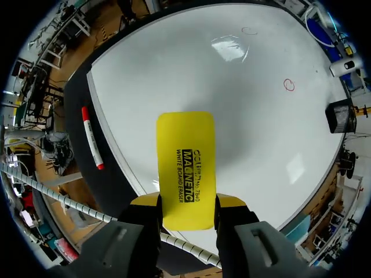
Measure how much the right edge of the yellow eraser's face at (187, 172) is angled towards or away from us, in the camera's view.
0°
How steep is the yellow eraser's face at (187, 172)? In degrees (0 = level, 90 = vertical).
6°
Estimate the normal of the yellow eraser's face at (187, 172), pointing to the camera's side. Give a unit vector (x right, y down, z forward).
(-0.01, -0.10, -1.00)
